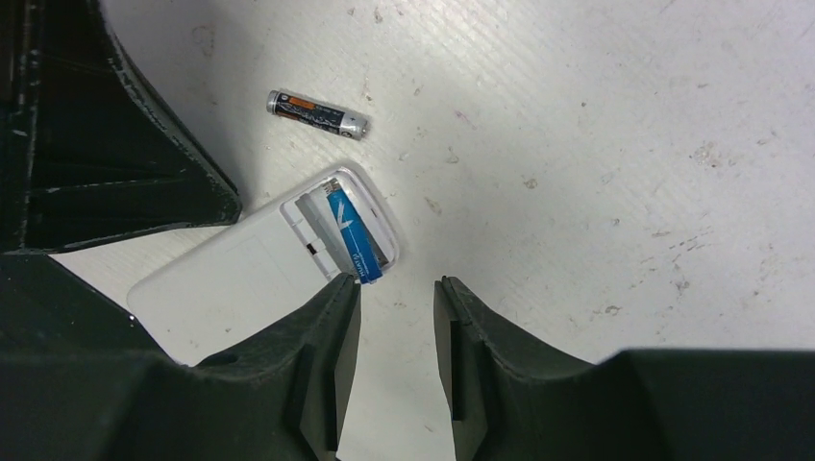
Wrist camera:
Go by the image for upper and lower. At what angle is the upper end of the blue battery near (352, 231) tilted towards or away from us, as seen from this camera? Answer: away by 3 degrees
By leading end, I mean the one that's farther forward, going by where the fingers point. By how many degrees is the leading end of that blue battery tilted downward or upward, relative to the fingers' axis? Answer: up by 40 degrees
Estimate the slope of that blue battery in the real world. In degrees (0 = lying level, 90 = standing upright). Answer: 16 degrees
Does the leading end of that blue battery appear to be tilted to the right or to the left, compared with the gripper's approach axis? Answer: left
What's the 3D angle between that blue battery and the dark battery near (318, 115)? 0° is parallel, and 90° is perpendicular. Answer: 50 degrees
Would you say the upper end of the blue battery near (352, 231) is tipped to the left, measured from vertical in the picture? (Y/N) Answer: Y
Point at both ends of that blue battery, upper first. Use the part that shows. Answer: (331, 181) and (374, 281)
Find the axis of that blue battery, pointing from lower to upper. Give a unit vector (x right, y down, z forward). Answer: (-0.40, -0.92, 0.00)
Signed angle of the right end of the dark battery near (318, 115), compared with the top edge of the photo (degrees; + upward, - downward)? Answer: -17
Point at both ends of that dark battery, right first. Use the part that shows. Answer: (367, 130) and (267, 99)
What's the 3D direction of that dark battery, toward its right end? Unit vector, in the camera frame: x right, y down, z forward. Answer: (0.95, 0.29, 0.05)
